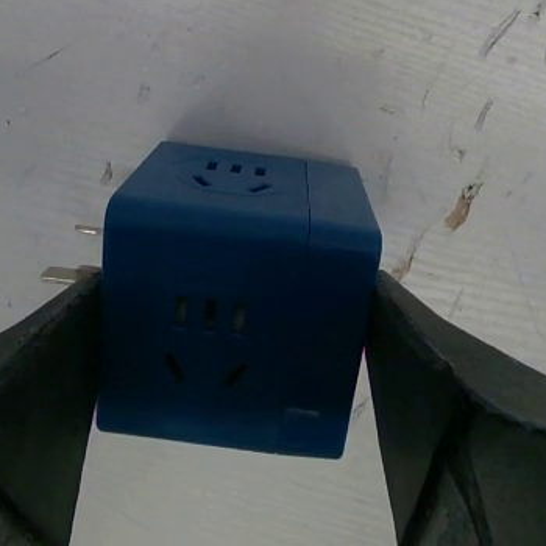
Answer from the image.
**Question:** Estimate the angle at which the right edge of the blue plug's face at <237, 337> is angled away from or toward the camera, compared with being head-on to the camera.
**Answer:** 3 degrees toward the camera

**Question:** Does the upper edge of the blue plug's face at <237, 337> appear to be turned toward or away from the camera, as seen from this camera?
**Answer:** toward the camera

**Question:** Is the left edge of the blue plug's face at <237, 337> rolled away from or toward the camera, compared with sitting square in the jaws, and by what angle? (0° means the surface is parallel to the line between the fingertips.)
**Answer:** 1 degree away from the camera

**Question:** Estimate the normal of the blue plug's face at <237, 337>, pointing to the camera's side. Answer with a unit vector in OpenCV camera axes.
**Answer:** x=0.00, y=0.36, z=-0.93

